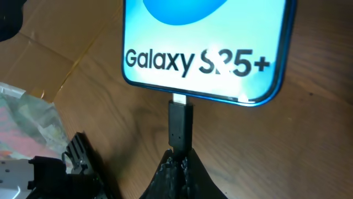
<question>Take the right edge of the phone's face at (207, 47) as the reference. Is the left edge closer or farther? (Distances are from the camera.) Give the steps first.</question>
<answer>Normal (right, down, forward): x=-0.49, y=0.08, z=-0.87
Result: farther</answer>
